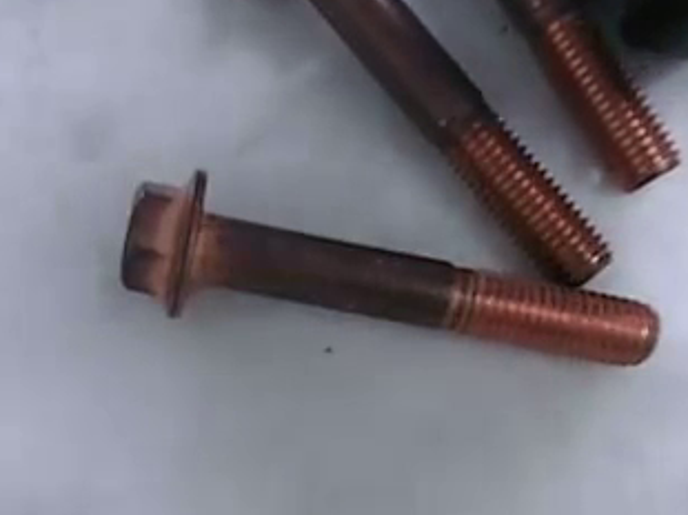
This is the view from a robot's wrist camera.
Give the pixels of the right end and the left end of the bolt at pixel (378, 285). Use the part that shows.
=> (657, 341) and (125, 234)
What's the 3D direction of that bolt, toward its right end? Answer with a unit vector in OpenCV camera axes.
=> [0.97, 0.21, 0.12]
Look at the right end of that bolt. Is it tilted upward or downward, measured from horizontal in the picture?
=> Down.
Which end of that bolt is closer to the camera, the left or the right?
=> Left.
